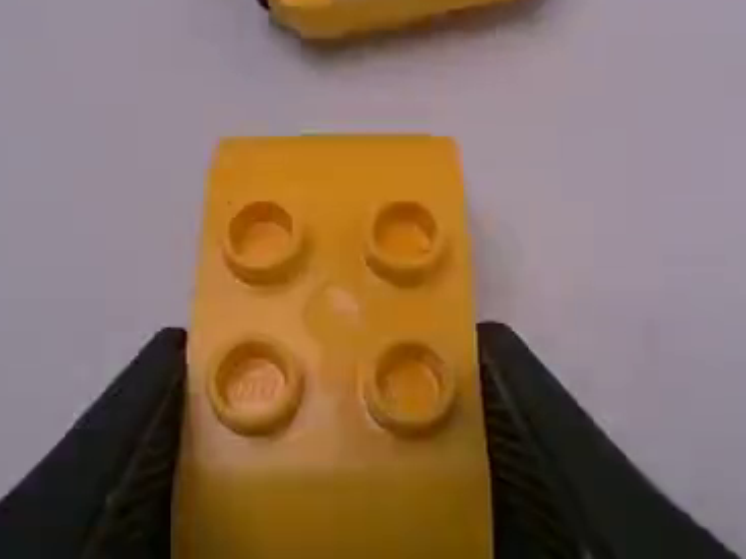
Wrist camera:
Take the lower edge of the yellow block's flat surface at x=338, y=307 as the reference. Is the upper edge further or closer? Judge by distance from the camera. Further
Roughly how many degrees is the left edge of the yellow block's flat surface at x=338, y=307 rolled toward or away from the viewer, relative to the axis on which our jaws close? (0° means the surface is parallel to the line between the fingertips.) 0°
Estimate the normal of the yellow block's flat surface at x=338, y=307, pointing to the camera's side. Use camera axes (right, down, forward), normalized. [0.02, -0.36, -0.93]
